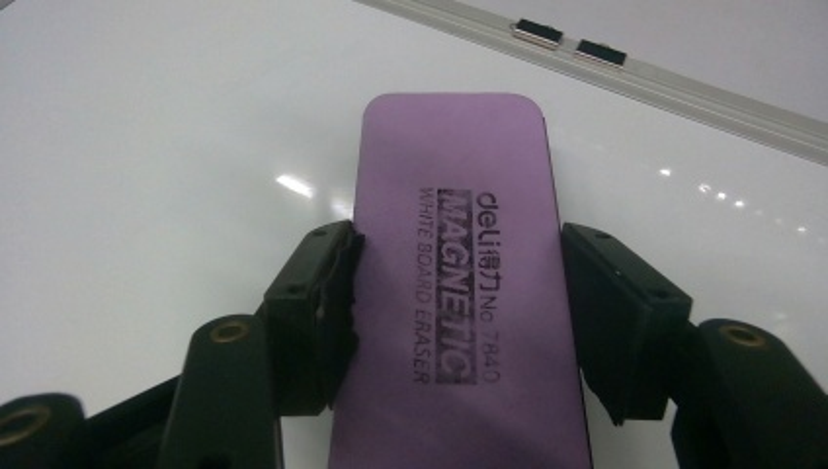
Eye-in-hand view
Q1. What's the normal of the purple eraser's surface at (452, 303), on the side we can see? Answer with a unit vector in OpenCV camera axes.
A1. [-0.01, -0.41, -0.91]

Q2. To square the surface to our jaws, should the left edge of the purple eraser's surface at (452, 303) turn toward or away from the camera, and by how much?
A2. turn it 1° toward the camera

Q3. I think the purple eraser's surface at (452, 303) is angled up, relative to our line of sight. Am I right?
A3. yes

